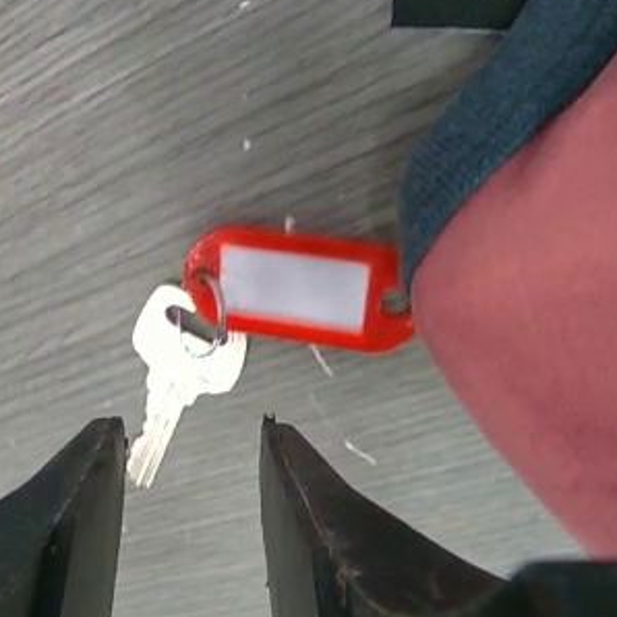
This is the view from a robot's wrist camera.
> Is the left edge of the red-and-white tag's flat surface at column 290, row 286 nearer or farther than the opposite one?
farther
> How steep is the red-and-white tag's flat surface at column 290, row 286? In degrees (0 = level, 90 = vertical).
1 degree
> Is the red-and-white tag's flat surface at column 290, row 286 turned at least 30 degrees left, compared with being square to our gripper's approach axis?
no
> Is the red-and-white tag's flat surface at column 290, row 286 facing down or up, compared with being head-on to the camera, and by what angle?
down by 18 degrees
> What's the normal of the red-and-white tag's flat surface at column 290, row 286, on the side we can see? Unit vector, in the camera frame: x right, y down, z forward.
x=-0.21, y=0.33, z=-0.92
